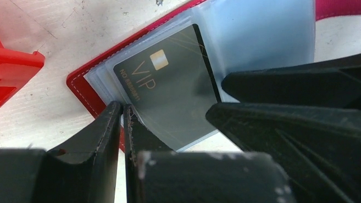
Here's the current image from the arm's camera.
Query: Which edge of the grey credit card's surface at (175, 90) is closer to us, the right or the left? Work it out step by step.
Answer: Normal (right, down, forward): x=0.40, y=0.47, z=-0.79
Result: left
